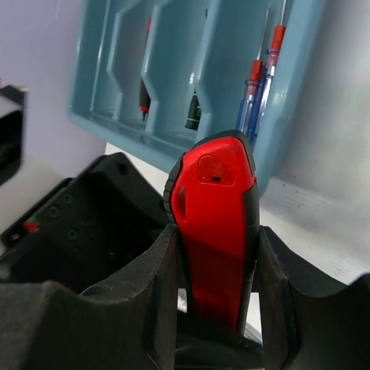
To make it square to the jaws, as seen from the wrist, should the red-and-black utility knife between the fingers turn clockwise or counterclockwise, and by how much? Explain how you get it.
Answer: Ends: upper (209, 131); lower (223, 333)
Axis, lower to upper (right, down, forward): [-0.10, -0.92, -0.39]
Fingers: [0.07, -0.74, 0.66]
Result: Turn it clockwise by 3 degrees
